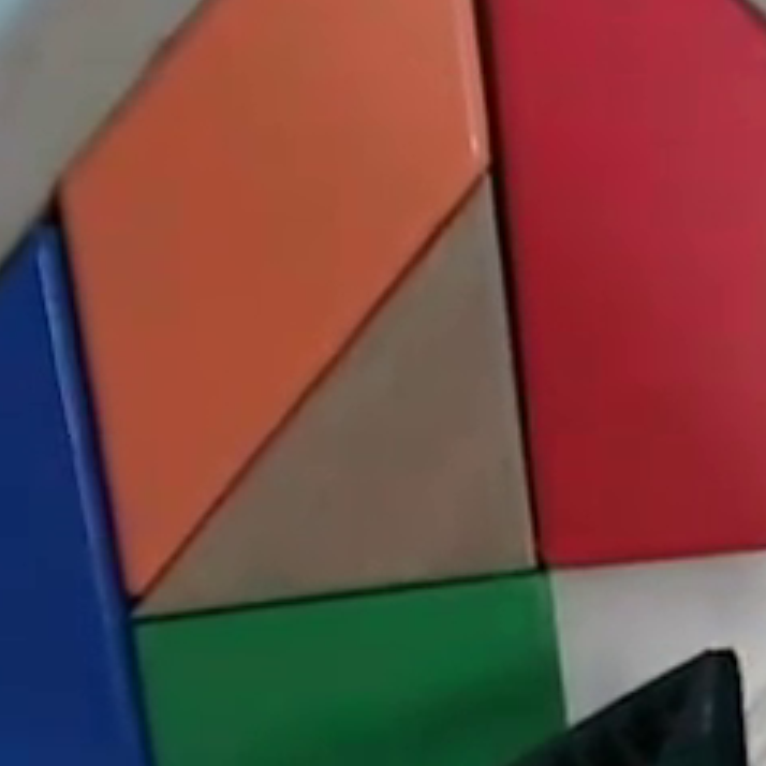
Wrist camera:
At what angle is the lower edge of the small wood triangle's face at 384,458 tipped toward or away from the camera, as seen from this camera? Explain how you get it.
Normal (right, down, forward): (-0.12, 0.00, -0.99)
Result: 3° away
